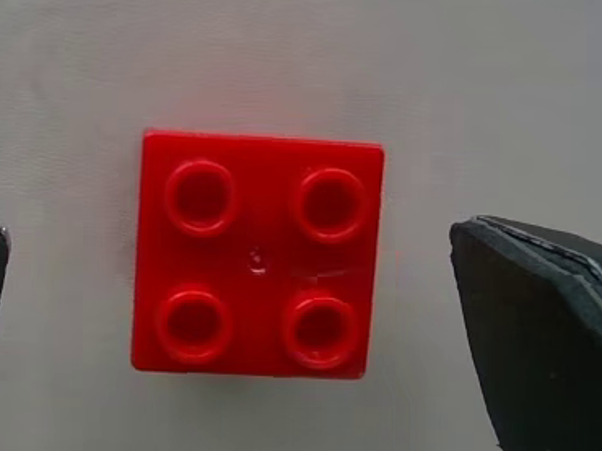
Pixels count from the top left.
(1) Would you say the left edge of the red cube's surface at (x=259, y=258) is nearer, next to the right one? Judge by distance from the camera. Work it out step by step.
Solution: Normal (right, down, forward): x=0.22, y=0.14, z=-0.97
Result: Yes
